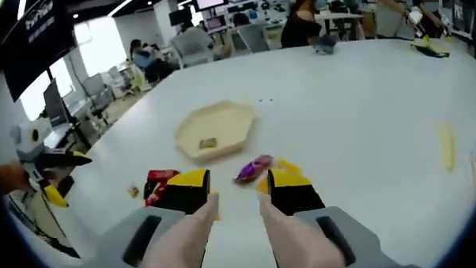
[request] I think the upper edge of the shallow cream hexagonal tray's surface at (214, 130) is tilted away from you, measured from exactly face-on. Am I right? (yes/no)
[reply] yes
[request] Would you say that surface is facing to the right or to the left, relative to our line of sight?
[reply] left
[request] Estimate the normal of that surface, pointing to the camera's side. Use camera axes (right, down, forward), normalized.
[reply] x=-0.26, y=-0.73, z=-0.63
